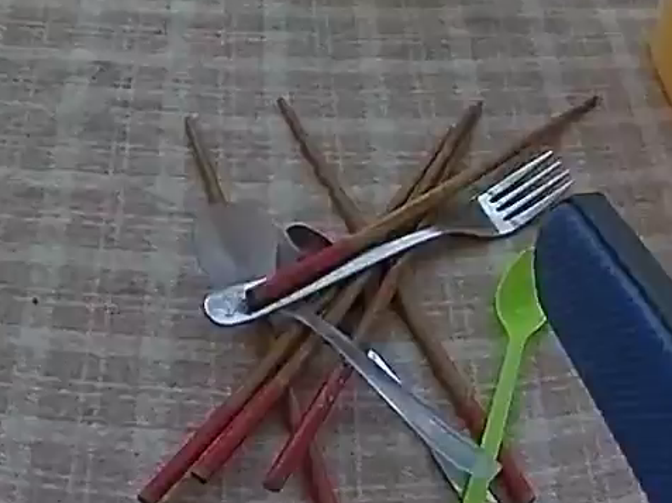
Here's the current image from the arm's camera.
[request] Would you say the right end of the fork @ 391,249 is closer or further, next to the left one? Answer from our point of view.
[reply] further
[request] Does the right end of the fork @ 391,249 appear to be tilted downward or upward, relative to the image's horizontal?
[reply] up
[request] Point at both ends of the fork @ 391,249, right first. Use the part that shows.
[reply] 572,174 and 205,312
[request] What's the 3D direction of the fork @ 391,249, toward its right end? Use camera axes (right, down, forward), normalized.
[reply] (0.82, -0.28, 0.51)
